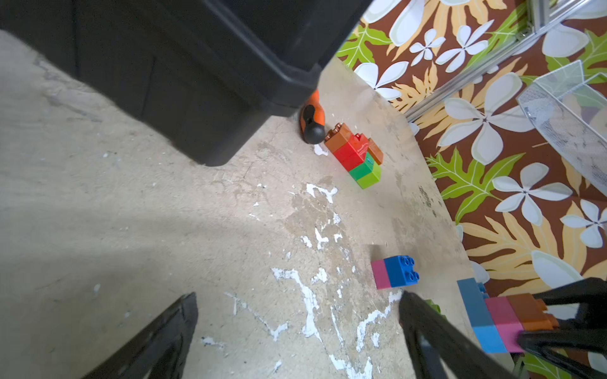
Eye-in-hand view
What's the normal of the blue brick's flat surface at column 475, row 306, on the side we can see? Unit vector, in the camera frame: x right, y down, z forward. x=-0.52, y=-0.85, z=-0.11
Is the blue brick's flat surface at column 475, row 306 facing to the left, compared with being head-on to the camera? yes
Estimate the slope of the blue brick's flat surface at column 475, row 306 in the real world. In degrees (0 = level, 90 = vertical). 85°
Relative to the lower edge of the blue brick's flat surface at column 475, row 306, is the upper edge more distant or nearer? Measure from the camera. more distant
